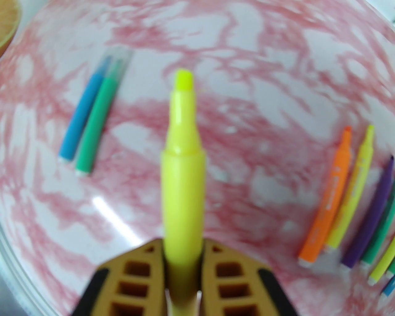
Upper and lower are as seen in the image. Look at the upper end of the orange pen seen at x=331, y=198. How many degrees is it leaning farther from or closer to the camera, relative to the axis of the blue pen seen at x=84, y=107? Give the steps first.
Ends: upper x=347, y=126; lower x=302, y=265
Axis, lower to upper (right, down, forward): [0.39, -0.92, 0.09]
Other ends: upper x=109, y=55; lower x=65, y=162
Other axis, lower to upper: [0.31, -0.95, 0.09]
Result: 3 degrees farther
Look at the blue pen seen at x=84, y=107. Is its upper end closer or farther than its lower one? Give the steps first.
Ends: upper x=109, y=55; lower x=65, y=162
Axis, lower to upper (right, down, forward): [0.31, -0.95, 0.09]
Result: farther
